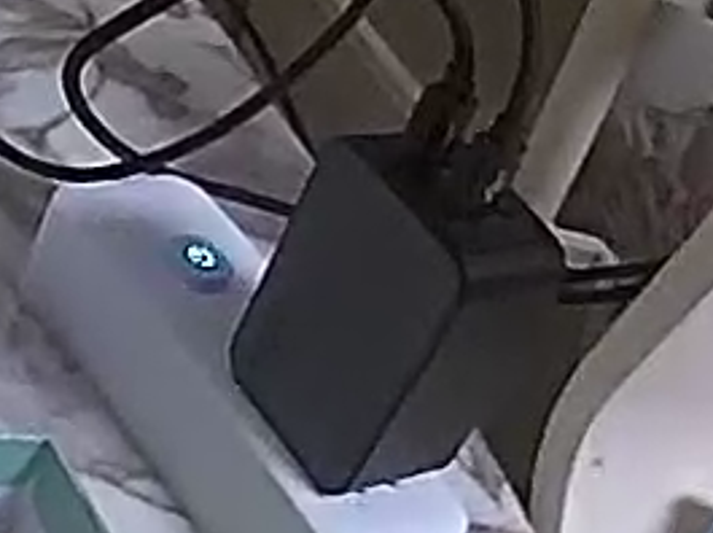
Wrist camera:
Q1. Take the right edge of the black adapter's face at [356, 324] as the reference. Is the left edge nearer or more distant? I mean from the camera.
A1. more distant

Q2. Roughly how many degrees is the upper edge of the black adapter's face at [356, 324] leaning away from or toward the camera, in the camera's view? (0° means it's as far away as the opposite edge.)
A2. toward by 12 degrees

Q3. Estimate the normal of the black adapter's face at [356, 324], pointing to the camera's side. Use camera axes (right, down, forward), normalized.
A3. [-0.63, 0.14, -0.76]

